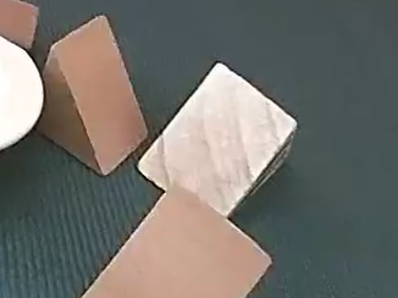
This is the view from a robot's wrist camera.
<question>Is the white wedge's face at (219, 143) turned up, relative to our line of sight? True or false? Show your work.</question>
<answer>Normal (right, down, forward): [-0.02, -0.25, -0.97]
Result: true</answer>
